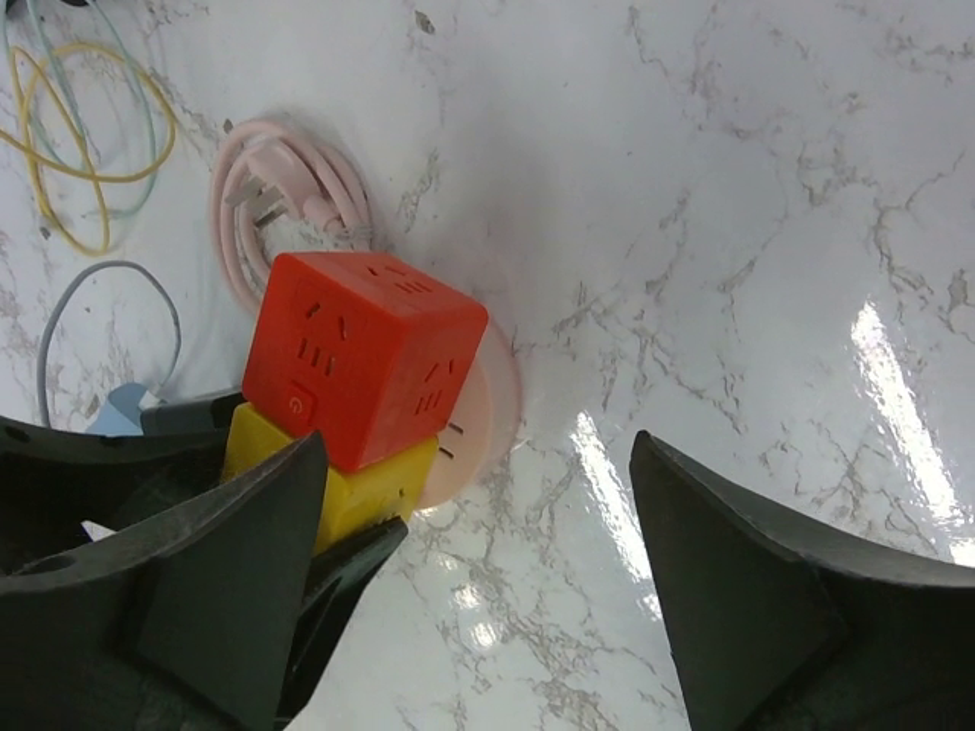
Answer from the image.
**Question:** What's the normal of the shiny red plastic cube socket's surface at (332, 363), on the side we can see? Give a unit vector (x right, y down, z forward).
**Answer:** [-0.44, 0.13, -0.89]

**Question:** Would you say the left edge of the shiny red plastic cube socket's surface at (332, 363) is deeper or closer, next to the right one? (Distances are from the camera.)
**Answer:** Deeper.

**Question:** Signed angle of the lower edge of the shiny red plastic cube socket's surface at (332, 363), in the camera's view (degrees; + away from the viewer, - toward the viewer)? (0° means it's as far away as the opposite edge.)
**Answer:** 10

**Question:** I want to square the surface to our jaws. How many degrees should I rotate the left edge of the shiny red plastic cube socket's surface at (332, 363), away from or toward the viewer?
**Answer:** Turn it 27 deg toward the viewer.

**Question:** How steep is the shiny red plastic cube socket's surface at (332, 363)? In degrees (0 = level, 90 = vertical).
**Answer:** 3 deg.

